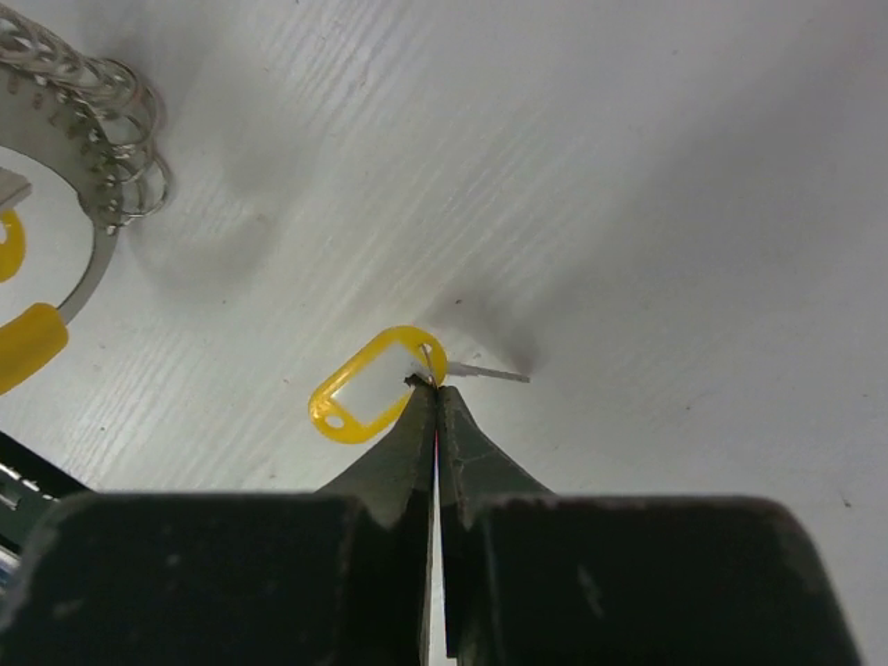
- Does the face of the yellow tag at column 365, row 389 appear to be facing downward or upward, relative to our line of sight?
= Down
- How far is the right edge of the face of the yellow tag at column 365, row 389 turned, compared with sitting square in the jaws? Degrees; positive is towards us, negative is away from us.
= 7
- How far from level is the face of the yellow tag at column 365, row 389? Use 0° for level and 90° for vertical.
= 2°
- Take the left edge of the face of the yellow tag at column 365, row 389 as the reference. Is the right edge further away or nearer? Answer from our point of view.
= Nearer
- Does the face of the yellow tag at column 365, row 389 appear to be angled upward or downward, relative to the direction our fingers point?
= Up
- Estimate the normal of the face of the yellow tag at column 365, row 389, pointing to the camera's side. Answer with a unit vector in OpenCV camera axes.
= (-0.11, 0.34, -0.93)
